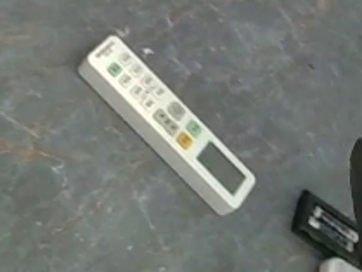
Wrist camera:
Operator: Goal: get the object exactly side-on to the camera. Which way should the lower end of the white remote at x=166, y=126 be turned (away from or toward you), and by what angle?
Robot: Turn it 6 degrees toward me
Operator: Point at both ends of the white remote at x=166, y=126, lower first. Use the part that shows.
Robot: x=241, y=203 and x=93, y=51
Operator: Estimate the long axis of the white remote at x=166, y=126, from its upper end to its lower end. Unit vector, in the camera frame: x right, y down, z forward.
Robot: x=0.70, y=0.71, z=0.13
